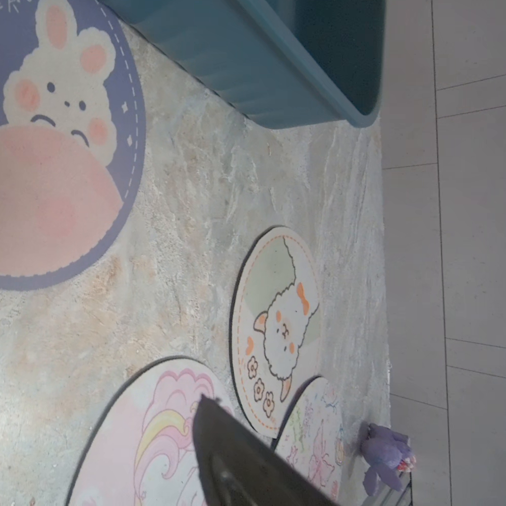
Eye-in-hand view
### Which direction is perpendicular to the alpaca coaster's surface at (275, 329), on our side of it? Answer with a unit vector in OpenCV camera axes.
(0.90, 0.06, -0.44)

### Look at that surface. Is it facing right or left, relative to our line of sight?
right

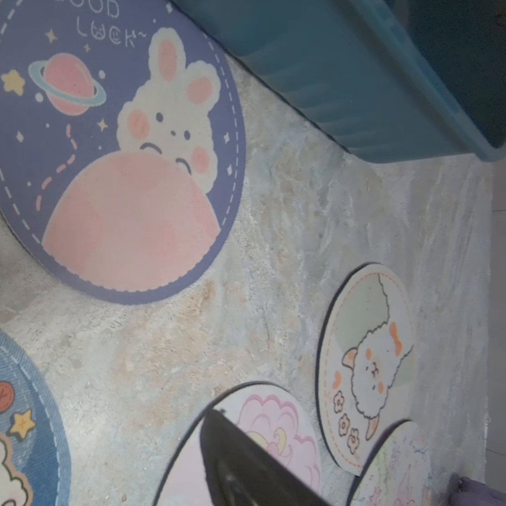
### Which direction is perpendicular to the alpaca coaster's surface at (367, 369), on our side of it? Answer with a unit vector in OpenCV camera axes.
(0.83, 0.04, -0.56)

